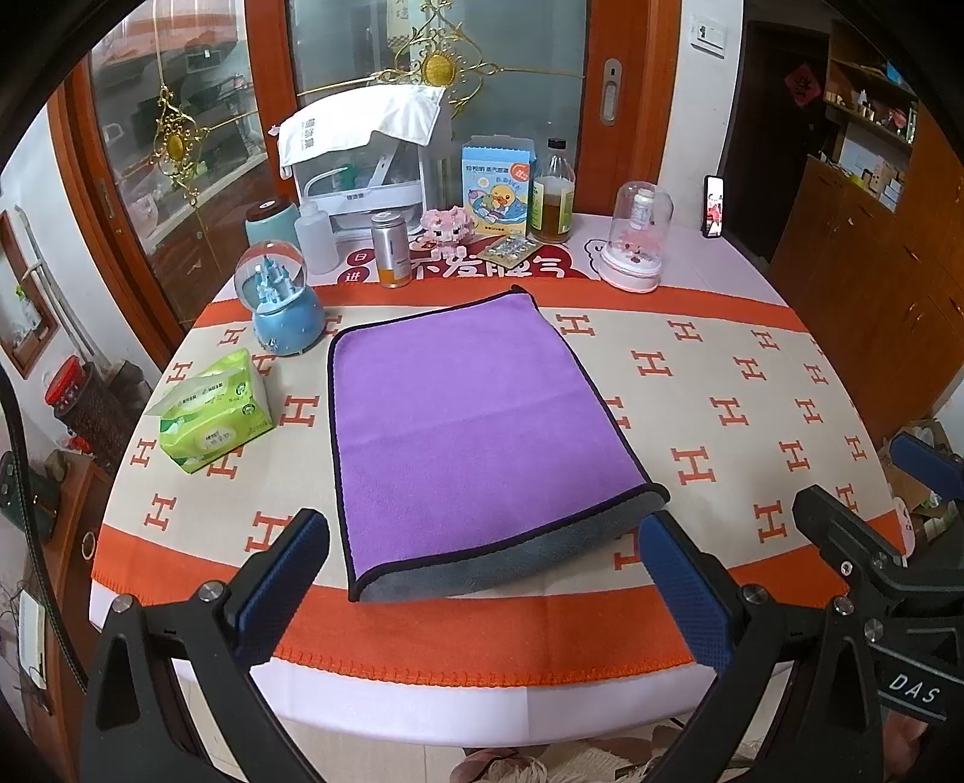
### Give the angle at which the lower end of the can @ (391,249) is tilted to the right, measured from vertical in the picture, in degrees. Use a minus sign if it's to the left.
7

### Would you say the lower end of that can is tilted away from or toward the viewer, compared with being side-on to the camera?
away

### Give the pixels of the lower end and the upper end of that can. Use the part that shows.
(396,287) and (387,211)

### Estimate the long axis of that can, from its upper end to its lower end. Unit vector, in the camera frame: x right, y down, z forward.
[0.00, 0.75, 0.67]

